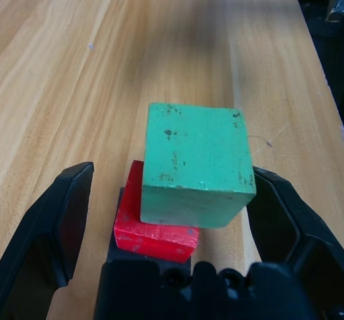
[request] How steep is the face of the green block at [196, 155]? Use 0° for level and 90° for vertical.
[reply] 3°.
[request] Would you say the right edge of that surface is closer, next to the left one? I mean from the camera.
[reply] No.
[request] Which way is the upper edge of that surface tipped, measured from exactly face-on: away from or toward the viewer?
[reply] Away from the viewer.
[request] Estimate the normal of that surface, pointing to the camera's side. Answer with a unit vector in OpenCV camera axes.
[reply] (0.08, -0.52, -0.85)
